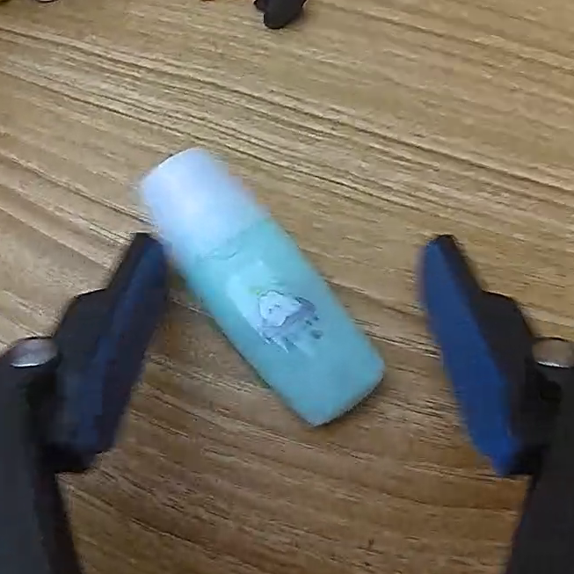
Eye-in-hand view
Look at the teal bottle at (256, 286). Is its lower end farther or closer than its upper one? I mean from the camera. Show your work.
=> Ends: lower (356, 406); upper (161, 160)
Axis, upper to lower (right, down, forward): (0.61, 0.76, -0.22)
Result: closer
